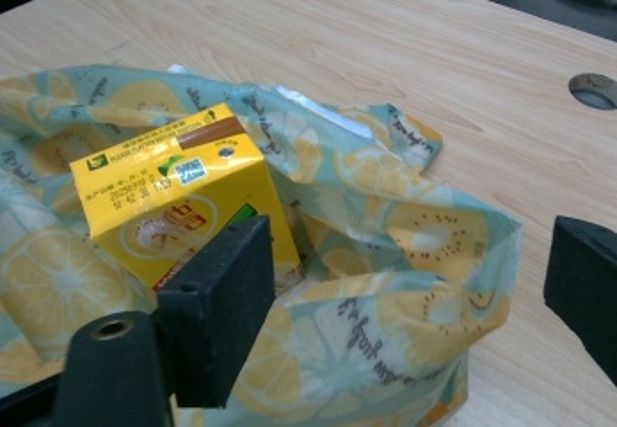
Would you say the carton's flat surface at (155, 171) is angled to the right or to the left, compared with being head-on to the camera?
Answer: left
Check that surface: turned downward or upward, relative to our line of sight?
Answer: up
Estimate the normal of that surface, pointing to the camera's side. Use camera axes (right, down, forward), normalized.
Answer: [-0.16, -0.56, -0.81]
